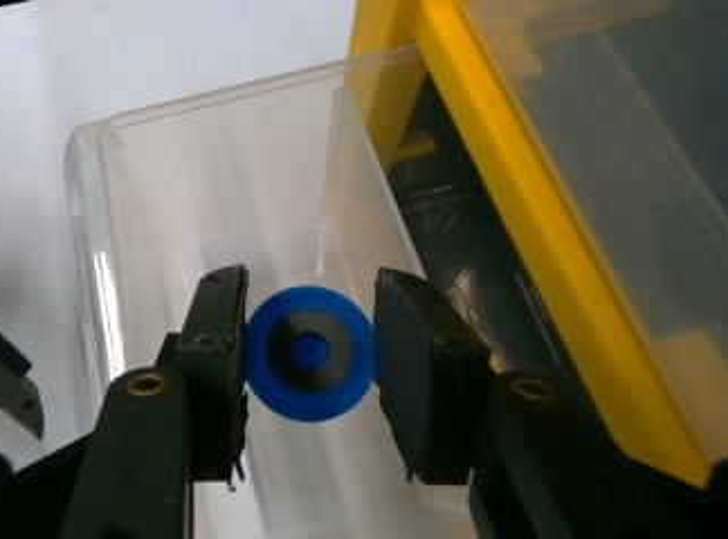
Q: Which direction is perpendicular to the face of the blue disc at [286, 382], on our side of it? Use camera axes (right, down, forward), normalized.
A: [0.21, -0.25, -0.94]
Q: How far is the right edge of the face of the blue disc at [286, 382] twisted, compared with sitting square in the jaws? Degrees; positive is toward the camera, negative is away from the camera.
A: 0
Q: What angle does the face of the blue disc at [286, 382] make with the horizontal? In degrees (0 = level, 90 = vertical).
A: 7 degrees
